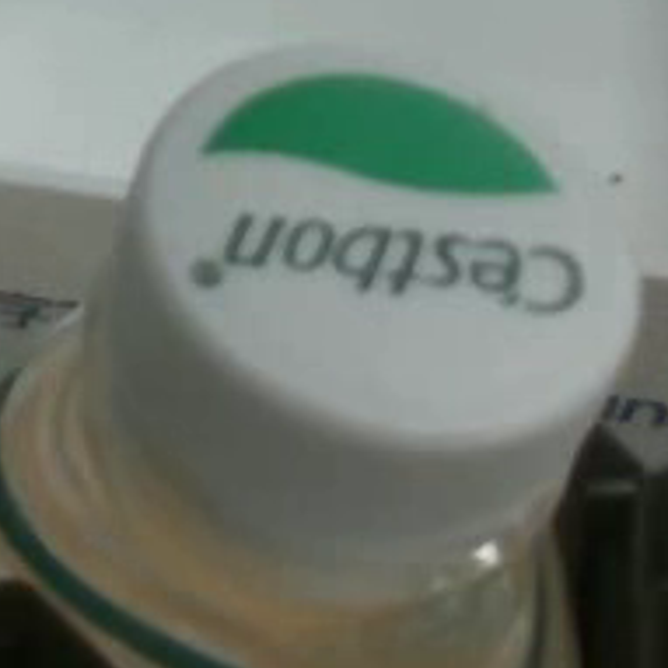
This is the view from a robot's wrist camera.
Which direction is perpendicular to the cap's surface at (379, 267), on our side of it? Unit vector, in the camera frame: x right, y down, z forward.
(0.18, -0.66, -0.73)

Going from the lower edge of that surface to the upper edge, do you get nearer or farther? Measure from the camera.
Farther.

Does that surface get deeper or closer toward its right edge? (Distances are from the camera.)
Deeper.

